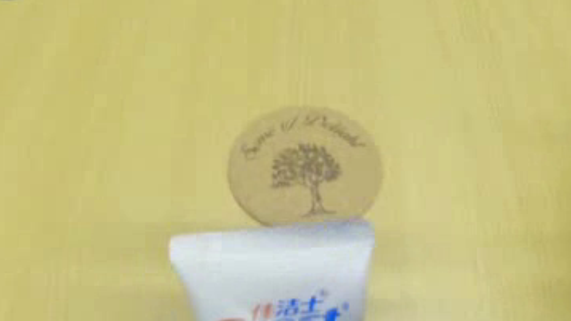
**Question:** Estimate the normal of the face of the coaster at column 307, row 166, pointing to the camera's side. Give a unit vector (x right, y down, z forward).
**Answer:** [0.00, -0.58, -0.82]

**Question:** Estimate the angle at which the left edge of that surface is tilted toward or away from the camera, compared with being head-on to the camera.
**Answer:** Toward the camera by 2°.

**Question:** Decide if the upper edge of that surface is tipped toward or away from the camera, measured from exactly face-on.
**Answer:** Away from the camera.

